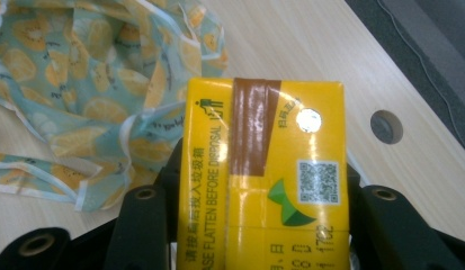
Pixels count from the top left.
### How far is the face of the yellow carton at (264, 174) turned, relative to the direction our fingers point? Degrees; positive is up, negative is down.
28

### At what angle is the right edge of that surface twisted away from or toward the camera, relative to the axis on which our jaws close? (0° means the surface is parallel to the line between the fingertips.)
toward the camera by 3 deg

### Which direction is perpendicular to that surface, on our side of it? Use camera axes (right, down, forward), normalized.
[-0.01, -0.17, -0.99]

